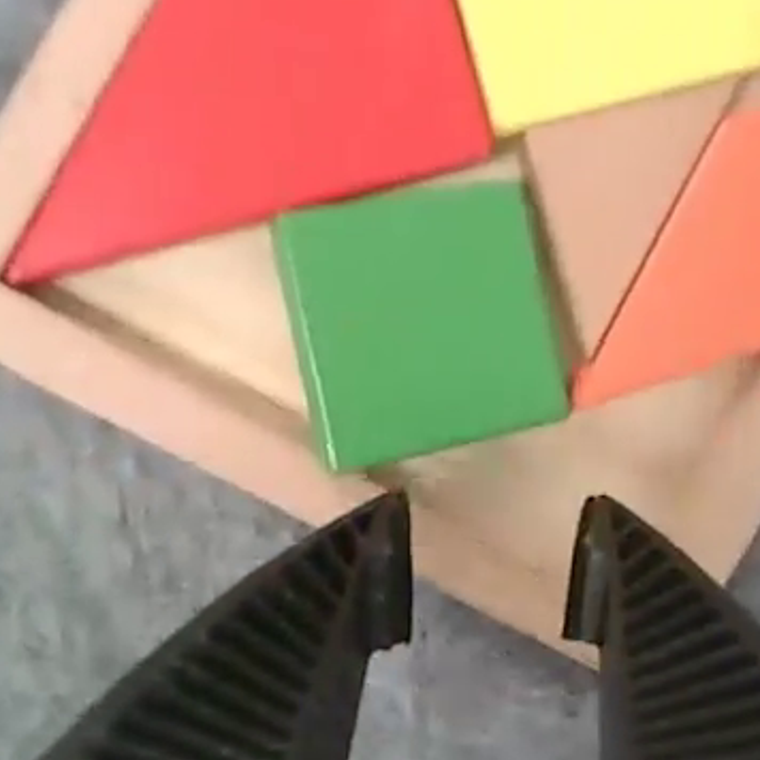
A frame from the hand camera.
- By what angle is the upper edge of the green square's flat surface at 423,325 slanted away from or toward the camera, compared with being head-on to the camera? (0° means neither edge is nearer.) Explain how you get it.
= Normal (right, down, forward): (0.08, 0.01, -1.00)
Result: away by 3 deg
